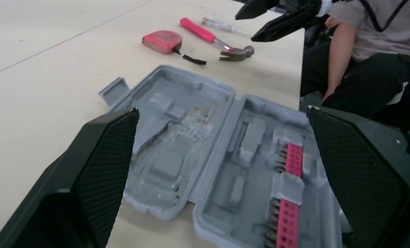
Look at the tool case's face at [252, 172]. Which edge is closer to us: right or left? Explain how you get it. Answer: Normal (right, down, forward): (0.11, -0.71, -0.70)
Result: left
